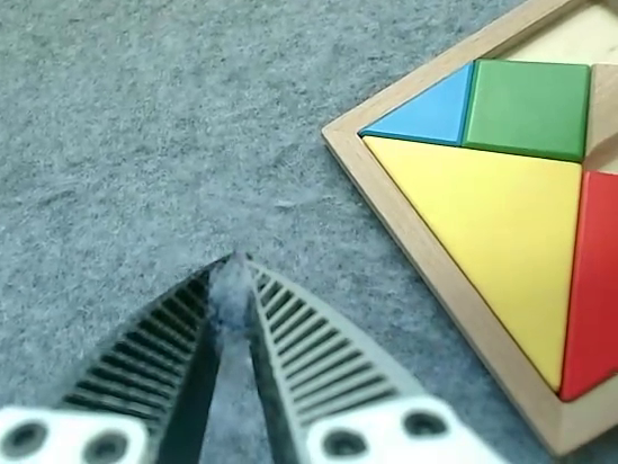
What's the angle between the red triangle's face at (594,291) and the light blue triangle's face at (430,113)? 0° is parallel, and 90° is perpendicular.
1 degree.
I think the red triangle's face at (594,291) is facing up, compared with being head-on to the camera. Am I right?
Yes.
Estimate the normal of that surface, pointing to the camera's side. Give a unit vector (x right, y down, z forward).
[-0.19, -0.32, -0.93]
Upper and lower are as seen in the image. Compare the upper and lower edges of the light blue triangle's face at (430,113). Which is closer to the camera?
Lower.
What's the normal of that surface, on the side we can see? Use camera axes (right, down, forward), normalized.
[-0.21, -0.33, -0.92]
